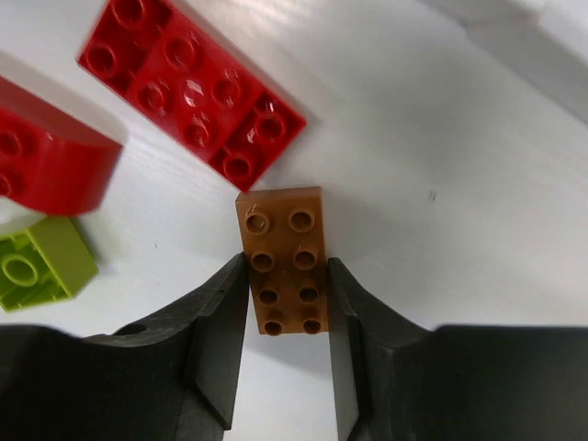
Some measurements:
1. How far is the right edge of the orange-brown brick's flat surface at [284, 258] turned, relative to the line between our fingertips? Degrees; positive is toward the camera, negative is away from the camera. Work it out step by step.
Normal (right, down, forward): [-0.06, 0.45, -0.89]
Line between the fingertips: [1.00, 0.00, -0.03]
Result: 2
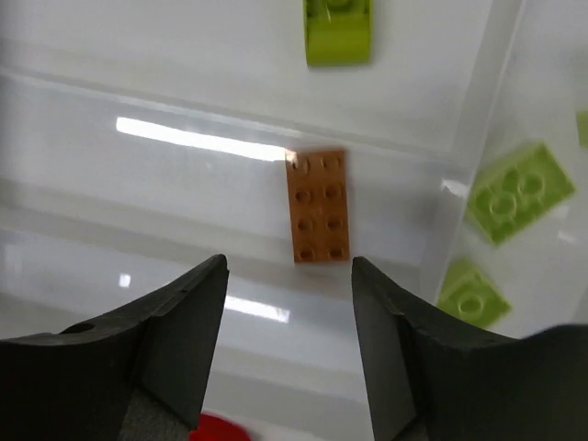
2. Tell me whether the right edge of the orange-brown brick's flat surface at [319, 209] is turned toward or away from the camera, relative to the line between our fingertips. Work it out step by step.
Normal (right, down, forward): [-0.17, 0.18, -0.97]
Line between the fingertips: [1.00, 0.00, -0.03]
Result: Toward the camera.
